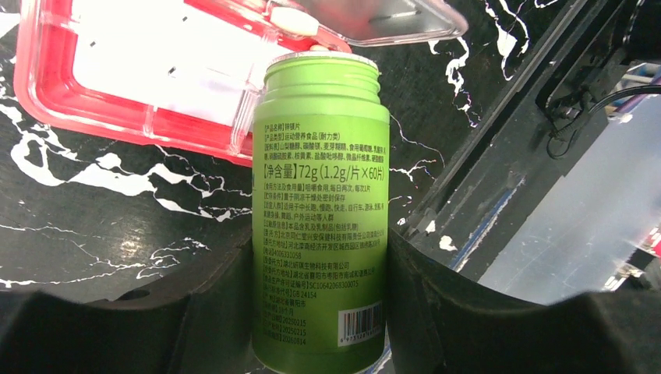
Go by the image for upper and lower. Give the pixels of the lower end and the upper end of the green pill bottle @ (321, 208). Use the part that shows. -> (317, 373) and (324, 51)
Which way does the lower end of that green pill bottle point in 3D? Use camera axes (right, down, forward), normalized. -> [-0.02, 1.00, 0.01]
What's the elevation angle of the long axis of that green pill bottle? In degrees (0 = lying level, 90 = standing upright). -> 25°
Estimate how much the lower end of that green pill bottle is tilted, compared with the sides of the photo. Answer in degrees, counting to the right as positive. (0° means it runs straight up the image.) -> -1
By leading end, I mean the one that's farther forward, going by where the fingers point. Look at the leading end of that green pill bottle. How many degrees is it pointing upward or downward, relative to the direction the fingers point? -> 41° up
